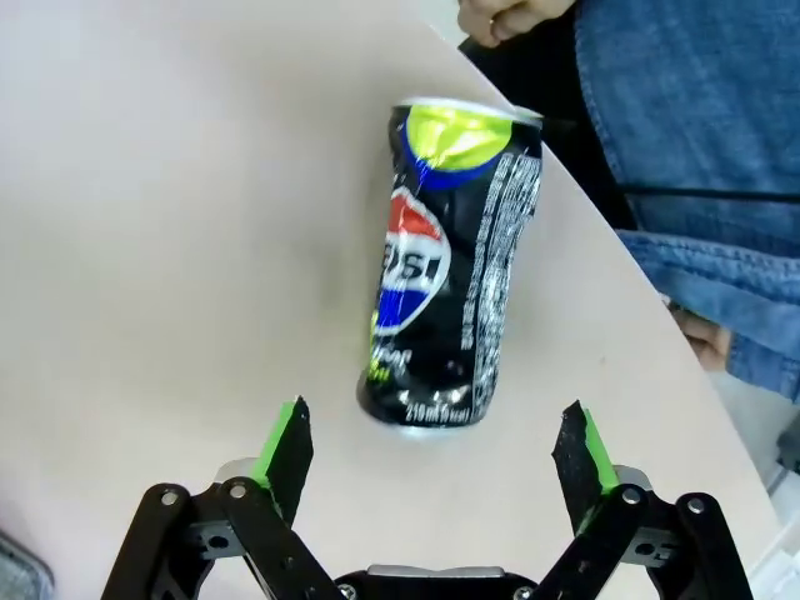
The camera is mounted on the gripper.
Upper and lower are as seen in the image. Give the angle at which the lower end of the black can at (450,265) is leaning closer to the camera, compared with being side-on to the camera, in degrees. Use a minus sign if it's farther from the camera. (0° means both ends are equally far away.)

-13

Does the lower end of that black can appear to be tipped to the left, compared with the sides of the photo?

Yes.

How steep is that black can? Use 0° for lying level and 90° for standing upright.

0 degrees.

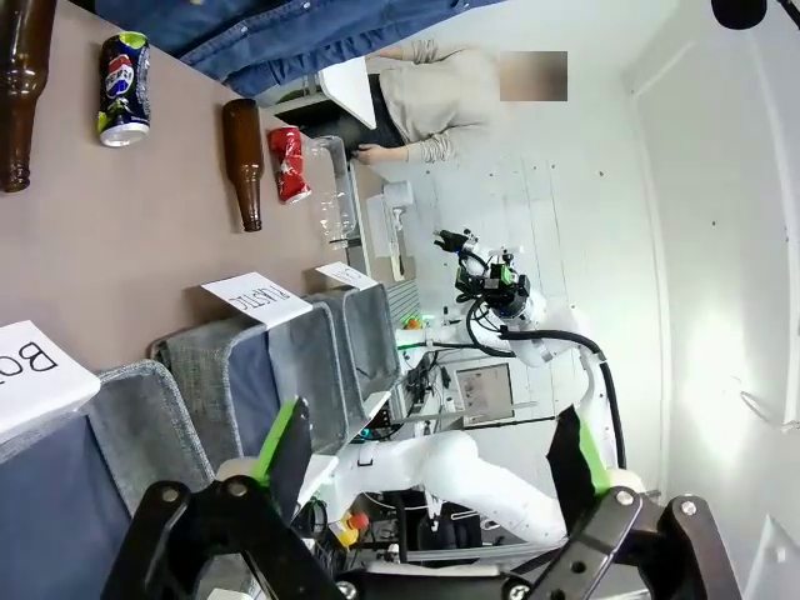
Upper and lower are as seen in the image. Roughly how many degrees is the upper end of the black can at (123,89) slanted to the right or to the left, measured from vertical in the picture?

1 degree to the right.

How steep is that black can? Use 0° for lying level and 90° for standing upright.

2 degrees.

